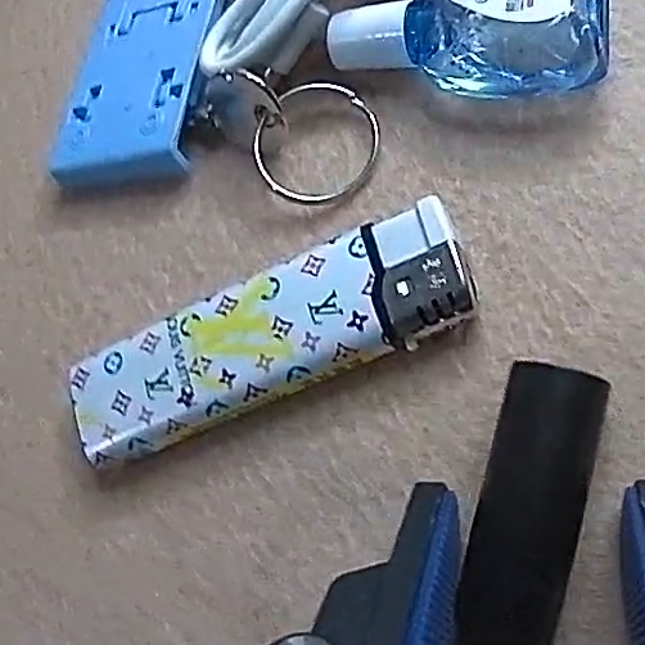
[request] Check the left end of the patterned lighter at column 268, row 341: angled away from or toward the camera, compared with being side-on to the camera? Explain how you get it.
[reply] Ends: left column 73, row 432; right column 466, row 253
Axis, right to left (right, down, forward): [-0.89, 0.39, 0.24]
Result: Away
